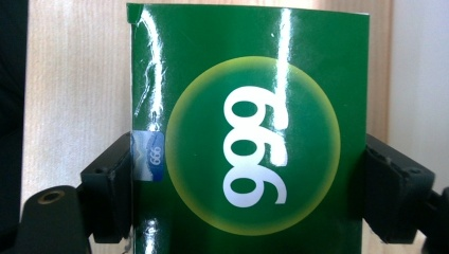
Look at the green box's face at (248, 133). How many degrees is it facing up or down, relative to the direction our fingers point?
14 deg up

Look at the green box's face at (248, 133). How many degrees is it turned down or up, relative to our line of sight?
6 deg down

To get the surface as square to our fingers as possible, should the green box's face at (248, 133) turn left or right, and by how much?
turn it 2 deg left

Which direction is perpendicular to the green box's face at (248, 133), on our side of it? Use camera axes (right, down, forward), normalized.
(0.04, 0.07, -1.00)

